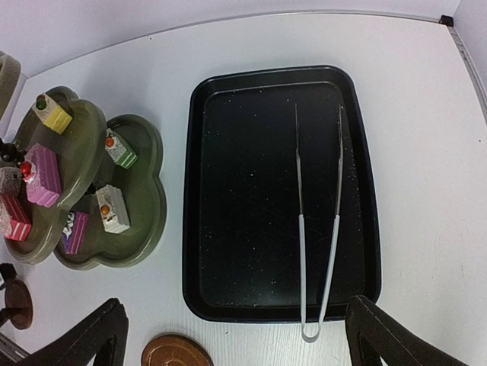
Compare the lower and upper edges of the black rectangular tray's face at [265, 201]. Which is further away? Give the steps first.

Normal (right, down, forward): (-0.19, -0.27, -0.95)
Result: Upper

